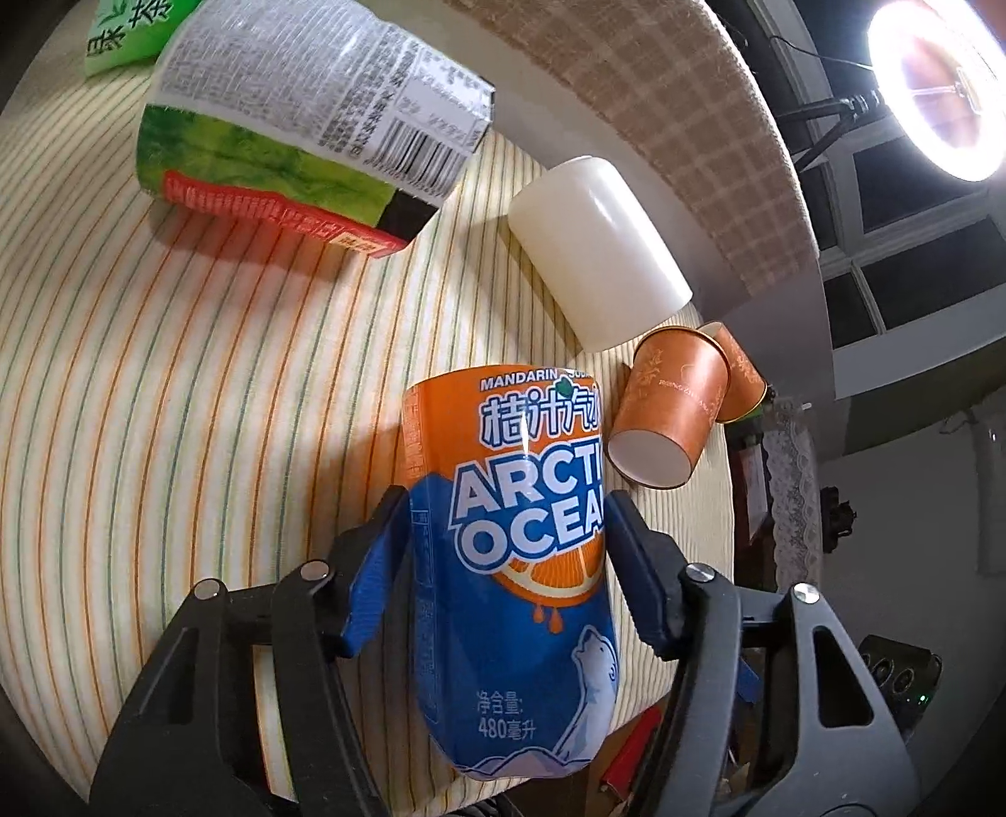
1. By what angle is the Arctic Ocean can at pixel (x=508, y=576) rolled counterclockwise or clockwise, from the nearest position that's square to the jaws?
4 degrees counterclockwise
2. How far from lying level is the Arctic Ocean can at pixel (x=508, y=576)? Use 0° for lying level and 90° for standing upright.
1 degree
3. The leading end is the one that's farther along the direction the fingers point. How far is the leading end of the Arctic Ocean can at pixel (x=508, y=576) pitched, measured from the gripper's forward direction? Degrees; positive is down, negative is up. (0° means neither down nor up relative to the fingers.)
-58
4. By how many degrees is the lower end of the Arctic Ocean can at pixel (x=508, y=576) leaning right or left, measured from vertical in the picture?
4 degrees right
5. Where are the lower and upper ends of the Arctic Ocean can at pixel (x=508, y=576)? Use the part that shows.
(x=522, y=779) and (x=495, y=365)
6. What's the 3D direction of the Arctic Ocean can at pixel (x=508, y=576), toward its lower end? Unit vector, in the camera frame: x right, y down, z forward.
(0.06, 0.96, -0.27)
